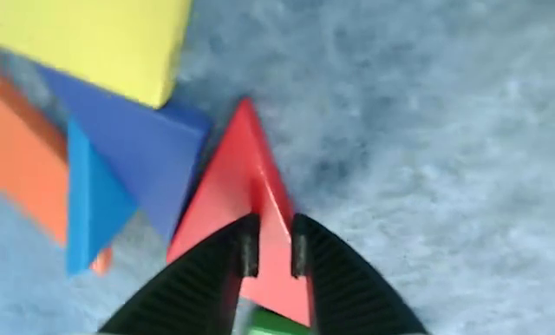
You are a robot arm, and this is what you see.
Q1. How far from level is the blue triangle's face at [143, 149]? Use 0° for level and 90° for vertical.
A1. 1°

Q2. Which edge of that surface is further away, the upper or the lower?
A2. Lower

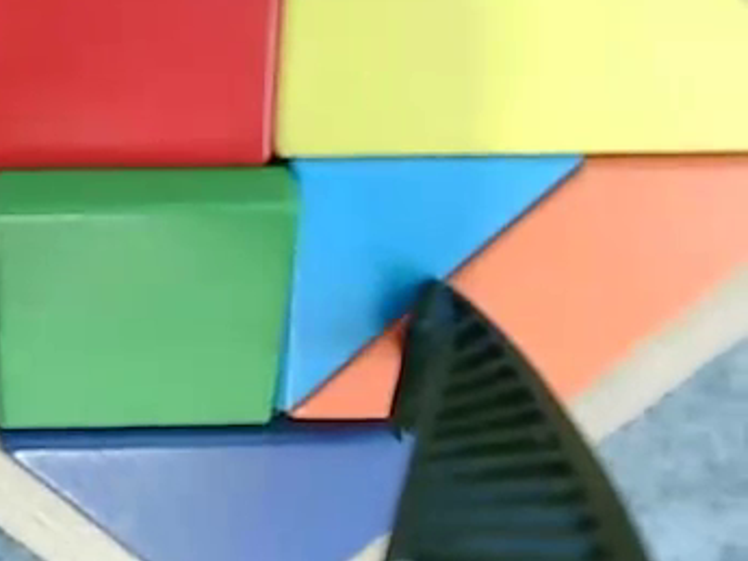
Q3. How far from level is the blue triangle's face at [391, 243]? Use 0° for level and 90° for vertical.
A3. 2°

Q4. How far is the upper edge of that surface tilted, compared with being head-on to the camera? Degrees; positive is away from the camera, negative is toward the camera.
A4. -29

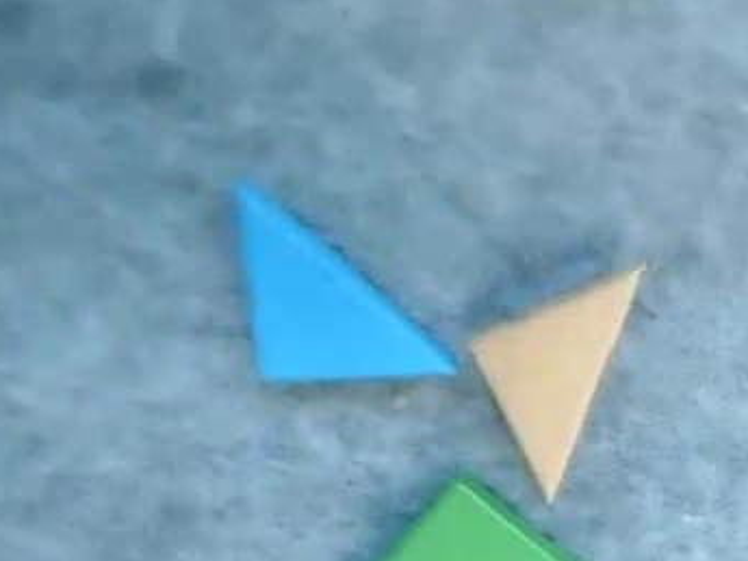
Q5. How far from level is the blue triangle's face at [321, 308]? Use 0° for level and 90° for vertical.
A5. 2°

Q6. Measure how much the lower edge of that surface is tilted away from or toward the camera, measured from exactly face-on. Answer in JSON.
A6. {"direction": "away", "degrees": 7}

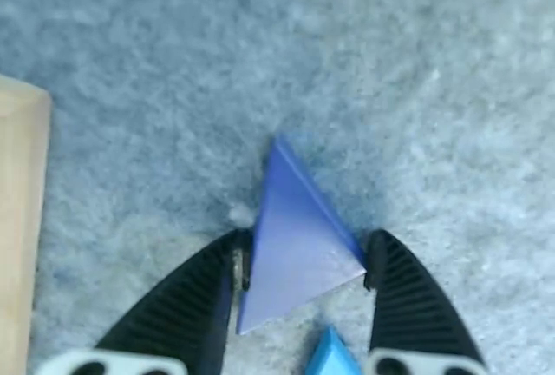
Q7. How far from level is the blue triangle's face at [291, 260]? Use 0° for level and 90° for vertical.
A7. 3°

